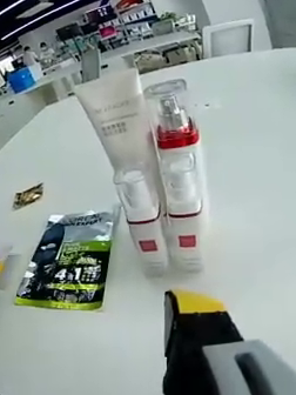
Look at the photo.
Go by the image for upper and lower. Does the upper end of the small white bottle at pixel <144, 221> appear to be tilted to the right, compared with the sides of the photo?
no
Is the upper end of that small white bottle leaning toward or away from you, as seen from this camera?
toward
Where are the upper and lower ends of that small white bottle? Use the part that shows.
<127, 167> and <159, 275>
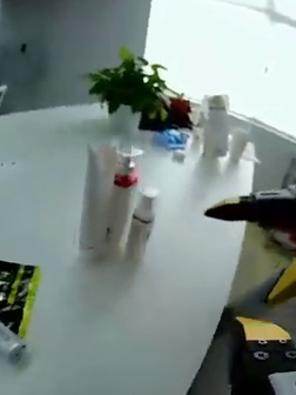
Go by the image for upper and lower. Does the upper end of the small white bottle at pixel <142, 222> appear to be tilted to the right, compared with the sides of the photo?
yes
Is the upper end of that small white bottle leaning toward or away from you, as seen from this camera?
toward
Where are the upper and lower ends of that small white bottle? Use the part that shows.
<151, 187> and <132, 258>
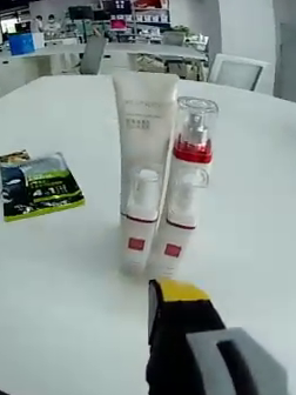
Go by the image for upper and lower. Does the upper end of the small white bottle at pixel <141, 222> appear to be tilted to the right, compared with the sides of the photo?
yes
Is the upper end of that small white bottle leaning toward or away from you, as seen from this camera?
toward
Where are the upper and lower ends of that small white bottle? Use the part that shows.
<147, 169> and <131, 274>
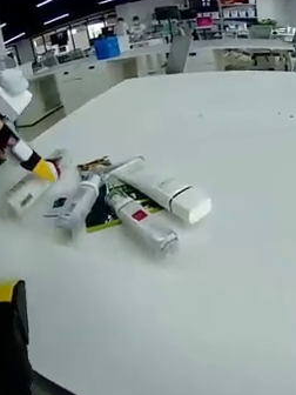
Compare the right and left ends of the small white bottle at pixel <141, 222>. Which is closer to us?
right
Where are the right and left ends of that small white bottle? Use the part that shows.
<174, 250> and <109, 193>
